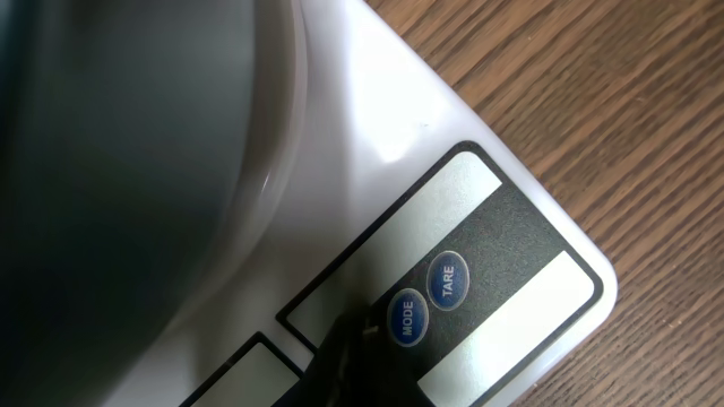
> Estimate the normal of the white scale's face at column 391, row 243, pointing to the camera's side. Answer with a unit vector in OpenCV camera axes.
(-0.02, 0.06, -1.00)
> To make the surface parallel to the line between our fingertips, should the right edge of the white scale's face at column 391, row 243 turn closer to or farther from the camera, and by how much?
turn it farther from the camera by 1 degree
